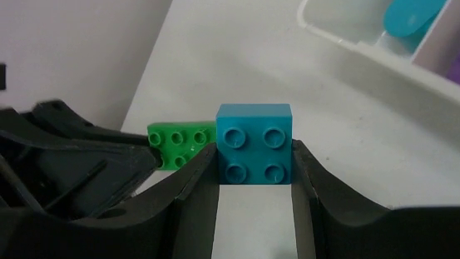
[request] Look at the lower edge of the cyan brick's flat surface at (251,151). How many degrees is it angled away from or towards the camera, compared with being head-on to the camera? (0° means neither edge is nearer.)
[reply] 21° away.
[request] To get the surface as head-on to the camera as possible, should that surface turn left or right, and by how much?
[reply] Turn it 2° right.
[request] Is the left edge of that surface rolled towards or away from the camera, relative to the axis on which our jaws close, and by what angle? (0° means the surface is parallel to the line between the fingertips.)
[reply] 1° towards.
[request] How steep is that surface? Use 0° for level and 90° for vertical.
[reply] 52°.
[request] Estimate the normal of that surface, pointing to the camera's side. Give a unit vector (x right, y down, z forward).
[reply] x=-0.10, y=0.29, z=-0.95
